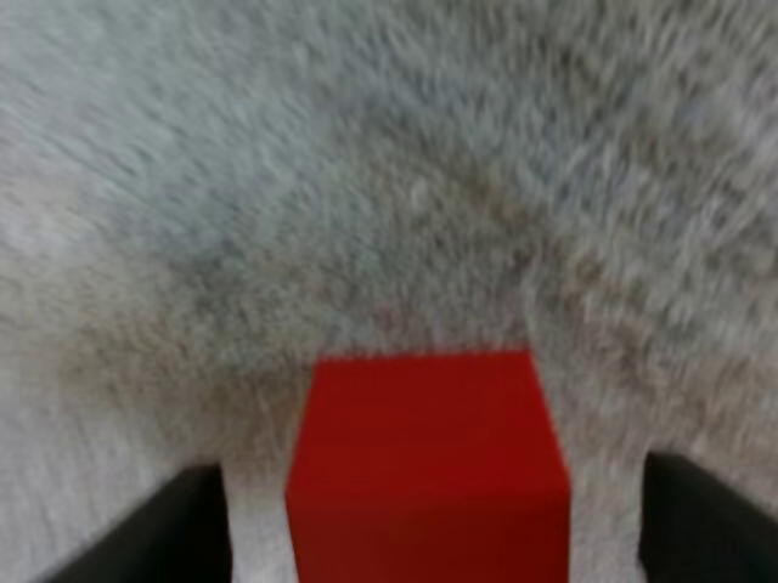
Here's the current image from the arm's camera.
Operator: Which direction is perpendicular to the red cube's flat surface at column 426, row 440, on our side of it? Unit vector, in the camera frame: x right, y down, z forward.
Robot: [-0.06, -0.92, -0.39]
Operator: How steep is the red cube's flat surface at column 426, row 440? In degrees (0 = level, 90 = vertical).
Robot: 88°.
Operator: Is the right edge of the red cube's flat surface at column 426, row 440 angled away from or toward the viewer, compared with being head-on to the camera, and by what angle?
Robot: 4° toward the viewer.
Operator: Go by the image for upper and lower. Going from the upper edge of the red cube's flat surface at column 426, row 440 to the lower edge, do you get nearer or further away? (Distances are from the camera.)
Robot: Nearer.
